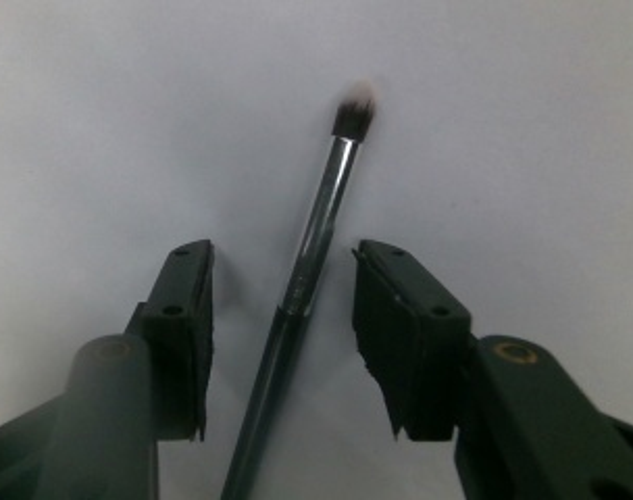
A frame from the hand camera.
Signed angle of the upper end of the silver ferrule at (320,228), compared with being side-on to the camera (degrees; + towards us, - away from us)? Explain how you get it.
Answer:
Ends: upper (346,139); lower (294,314)
Axis, lower to upper (right, down, forward): x=0.28, y=-0.94, z=-0.18
Result: 8
